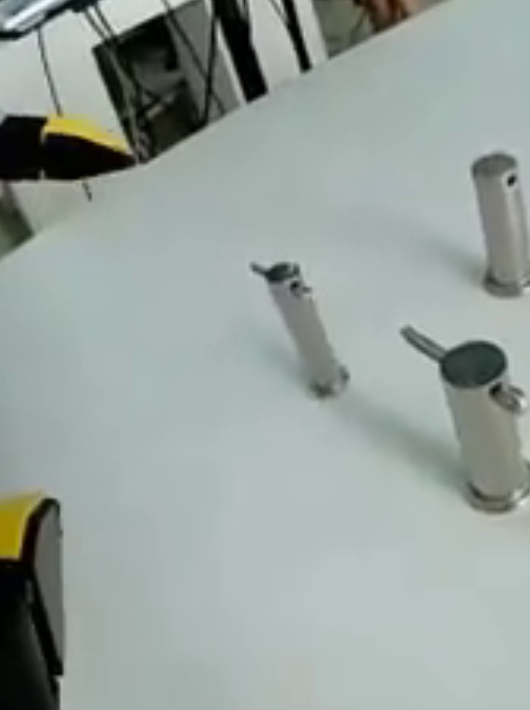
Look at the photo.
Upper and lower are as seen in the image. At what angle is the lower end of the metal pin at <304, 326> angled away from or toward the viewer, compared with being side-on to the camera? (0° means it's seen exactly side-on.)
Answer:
39° away from the viewer
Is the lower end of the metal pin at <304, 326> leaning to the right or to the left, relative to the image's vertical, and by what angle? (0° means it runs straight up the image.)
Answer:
24° to the right
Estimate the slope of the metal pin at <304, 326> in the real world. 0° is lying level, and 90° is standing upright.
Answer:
89°
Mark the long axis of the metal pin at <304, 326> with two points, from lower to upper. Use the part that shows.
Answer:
<335, 394> and <275, 257>
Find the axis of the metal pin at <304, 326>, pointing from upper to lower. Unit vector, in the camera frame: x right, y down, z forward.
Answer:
(0.35, 0.69, 0.63)
